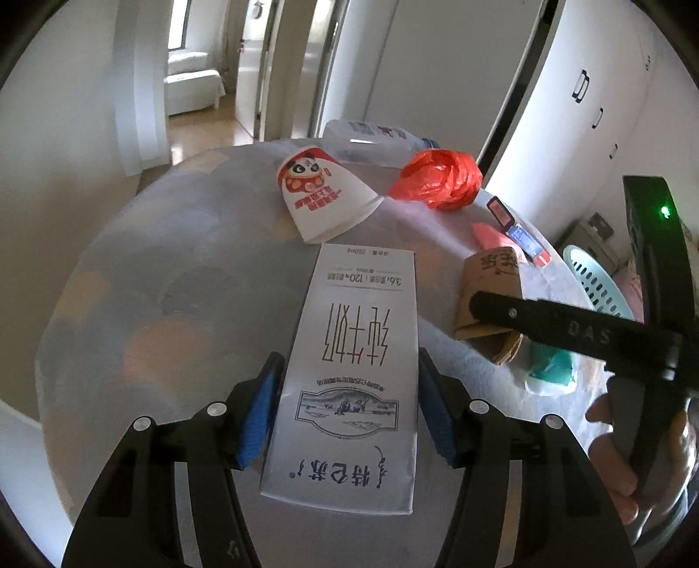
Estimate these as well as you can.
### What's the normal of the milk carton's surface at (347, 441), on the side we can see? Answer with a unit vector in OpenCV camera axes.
x=0.00, y=-0.74, z=-0.67

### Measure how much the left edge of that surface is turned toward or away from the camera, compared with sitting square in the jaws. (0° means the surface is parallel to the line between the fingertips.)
1° away from the camera

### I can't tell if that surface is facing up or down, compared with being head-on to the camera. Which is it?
up

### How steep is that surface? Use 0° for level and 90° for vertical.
16°

